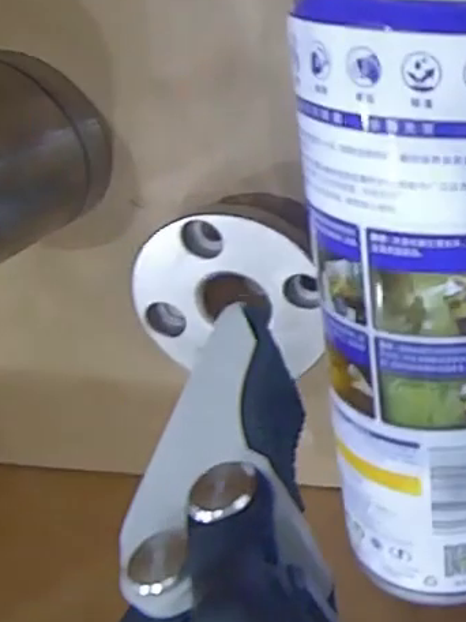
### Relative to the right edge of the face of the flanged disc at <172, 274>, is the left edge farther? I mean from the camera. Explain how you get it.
Normal (right, down, forward): x=-0.38, y=0.44, z=-0.81
Result: yes

